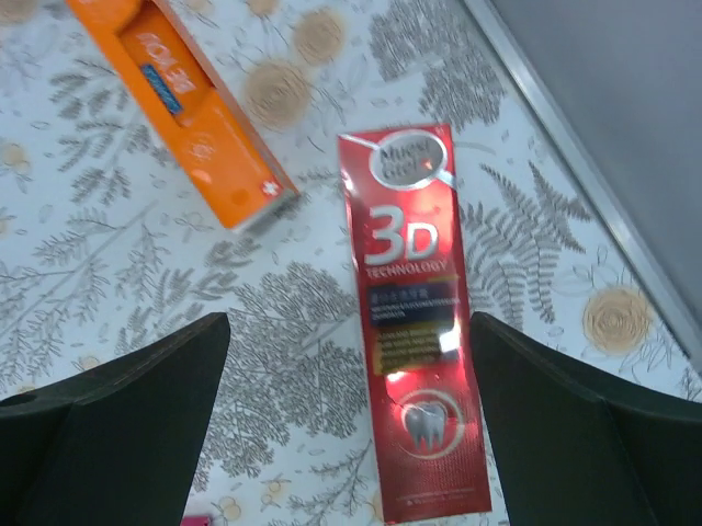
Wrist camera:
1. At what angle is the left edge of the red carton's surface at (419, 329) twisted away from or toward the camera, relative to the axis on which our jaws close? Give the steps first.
Normal (right, down, forward): (0.00, 0.02, -1.00)
Line between the fingertips: (1.00, 0.00, -0.01)
Result: 0°
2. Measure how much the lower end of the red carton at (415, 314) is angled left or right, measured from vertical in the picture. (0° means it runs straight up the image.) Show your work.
Ends: lower (443, 521); upper (390, 127)
Result: Right by 8°
